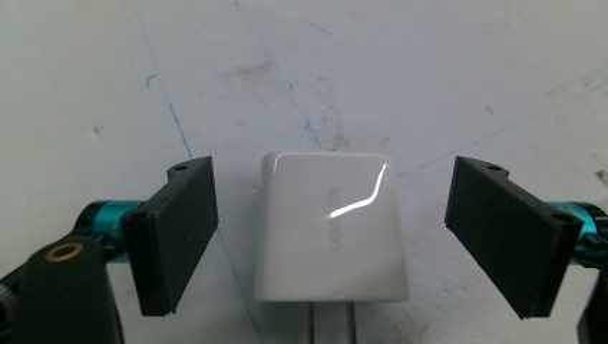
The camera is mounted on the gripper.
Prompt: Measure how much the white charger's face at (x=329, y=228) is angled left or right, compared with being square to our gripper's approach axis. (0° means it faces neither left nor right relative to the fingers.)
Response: 7° right.

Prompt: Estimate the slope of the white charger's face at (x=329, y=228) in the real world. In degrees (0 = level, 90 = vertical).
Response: 2°.

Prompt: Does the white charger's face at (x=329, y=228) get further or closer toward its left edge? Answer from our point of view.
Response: Closer.

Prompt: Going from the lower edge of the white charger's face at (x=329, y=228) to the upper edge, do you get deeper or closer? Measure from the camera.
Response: Deeper.

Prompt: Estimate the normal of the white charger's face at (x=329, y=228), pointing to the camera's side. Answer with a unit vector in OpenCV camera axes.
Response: x=0.09, y=-0.44, z=-0.89

